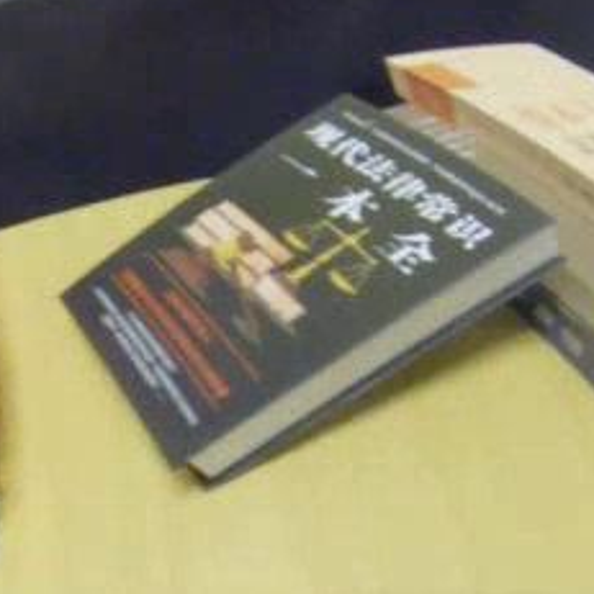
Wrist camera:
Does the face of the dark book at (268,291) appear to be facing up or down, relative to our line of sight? Up.
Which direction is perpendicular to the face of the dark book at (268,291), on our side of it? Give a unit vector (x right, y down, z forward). [-0.38, -0.50, -0.78]
